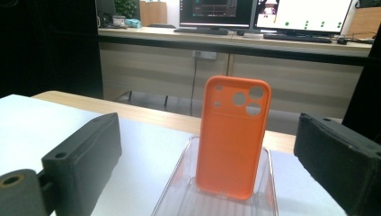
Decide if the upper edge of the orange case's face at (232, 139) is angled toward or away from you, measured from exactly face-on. Toward.
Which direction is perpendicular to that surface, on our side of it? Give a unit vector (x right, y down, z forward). x=-0.21, y=0.20, z=-0.96
